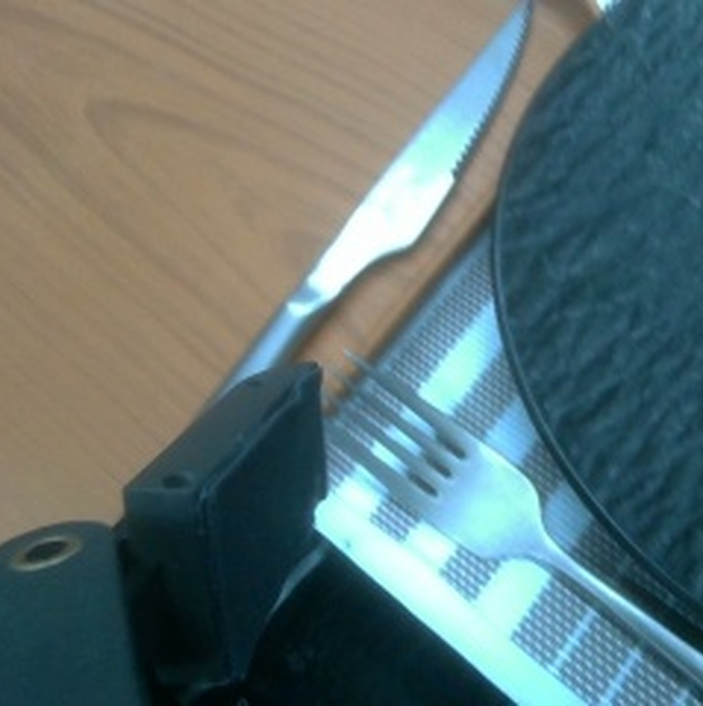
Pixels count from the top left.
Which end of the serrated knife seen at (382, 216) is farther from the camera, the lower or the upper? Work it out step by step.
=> Ends: lower (225, 406); upper (546, 20)
Axis, upper to lower (right, down, forward): x=-0.61, y=0.79, z=-0.11
Result: upper
